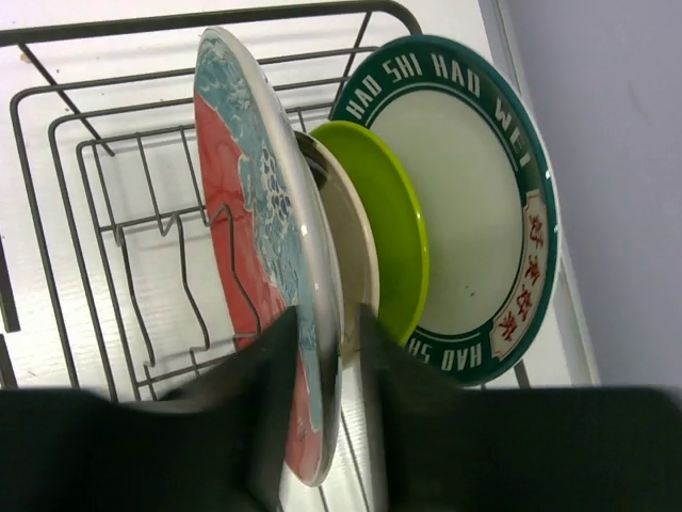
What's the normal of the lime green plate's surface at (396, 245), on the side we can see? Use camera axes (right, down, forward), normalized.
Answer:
(-0.79, 0.14, -0.60)
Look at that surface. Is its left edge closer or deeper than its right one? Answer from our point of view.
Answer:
Deeper.
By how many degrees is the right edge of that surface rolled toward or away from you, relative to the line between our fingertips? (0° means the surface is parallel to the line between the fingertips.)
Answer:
51 degrees toward me.
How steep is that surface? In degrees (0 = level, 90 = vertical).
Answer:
69 degrees.
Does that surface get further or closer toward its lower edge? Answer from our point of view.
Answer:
Further.
